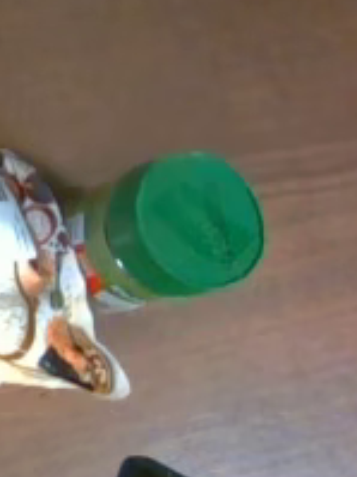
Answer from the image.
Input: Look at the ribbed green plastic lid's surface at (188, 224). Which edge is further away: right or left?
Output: Right.
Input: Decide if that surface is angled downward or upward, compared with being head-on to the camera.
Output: Up.
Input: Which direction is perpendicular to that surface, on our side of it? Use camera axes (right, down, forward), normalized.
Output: [0.62, -0.19, -0.76]
